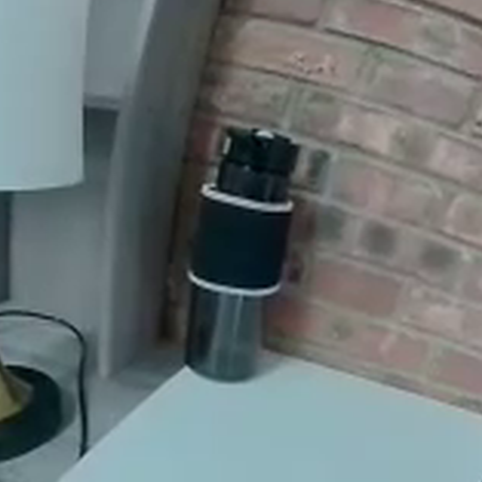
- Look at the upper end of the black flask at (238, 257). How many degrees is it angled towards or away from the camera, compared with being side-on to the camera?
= towards by 14 degrees
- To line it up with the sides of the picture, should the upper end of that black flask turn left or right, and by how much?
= turn it left by 12 degrees
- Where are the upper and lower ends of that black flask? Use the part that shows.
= (269, 129) and (216, 381)
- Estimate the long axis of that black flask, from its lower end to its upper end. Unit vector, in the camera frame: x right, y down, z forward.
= [0.21, -0.96, -0.20]
